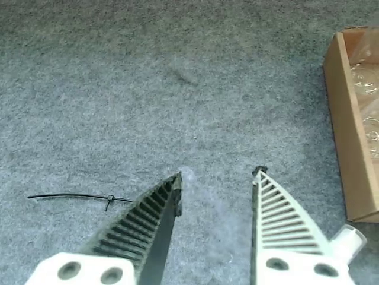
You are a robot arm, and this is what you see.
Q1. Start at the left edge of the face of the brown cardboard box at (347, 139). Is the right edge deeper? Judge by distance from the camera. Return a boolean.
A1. false

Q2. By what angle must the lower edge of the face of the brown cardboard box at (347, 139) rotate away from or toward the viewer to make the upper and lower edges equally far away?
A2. turn it away from the viewer by 4 degrees

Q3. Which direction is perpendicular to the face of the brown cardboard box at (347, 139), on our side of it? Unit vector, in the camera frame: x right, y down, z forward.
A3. x=-0.99, y=-0.03, z=0.13

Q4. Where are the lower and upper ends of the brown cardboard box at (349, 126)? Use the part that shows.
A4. (367, 222) and (330, 33)

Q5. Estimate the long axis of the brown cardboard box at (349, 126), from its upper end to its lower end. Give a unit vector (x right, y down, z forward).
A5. x=-0.08, y=0.90, z=-0.43

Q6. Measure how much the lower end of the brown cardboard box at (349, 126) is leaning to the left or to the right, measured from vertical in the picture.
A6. to the right by 11 degrees

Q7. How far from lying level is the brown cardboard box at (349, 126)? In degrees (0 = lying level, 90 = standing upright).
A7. 2 degrees

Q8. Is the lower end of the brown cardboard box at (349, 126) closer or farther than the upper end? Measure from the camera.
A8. closer

